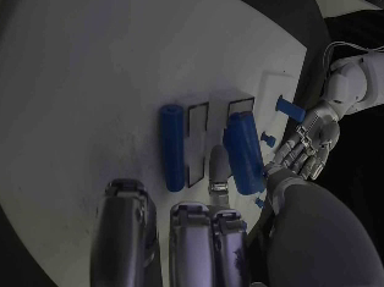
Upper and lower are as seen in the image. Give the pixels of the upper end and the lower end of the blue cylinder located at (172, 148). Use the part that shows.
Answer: (170, 104) and (177, 191)
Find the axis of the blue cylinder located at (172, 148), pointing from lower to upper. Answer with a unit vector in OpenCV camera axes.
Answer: [-0.02, -0.87, -0.49]
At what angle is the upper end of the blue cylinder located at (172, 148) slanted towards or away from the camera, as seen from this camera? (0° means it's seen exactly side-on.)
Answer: towards the camera by 31 degrees
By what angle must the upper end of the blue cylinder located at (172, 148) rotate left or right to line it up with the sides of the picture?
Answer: turn it right by 4 degrees
